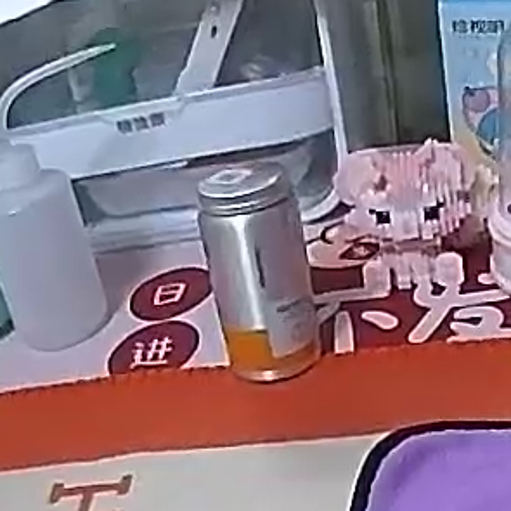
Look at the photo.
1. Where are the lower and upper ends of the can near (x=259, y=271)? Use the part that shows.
(x=278, y=379) and (x=241, y=164)
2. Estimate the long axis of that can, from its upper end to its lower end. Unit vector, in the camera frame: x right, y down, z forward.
x=0.17, y=0.92, z=0.35
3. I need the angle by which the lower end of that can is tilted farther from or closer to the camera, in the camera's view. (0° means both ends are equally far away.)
farther by 22 degrees
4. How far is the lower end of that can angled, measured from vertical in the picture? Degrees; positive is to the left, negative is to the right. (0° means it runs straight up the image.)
-10
